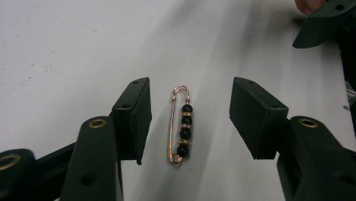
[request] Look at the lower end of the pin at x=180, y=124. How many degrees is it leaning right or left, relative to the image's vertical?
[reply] 3° left
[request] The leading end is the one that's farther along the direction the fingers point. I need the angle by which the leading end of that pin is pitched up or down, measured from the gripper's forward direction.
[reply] 39° up
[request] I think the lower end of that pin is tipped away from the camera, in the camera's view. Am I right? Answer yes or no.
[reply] no
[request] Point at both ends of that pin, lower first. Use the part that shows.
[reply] x=178, y=164 and x=182, y=85
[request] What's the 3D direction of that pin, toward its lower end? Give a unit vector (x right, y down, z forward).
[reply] x=-0.05, y=0.83, z=-0.55
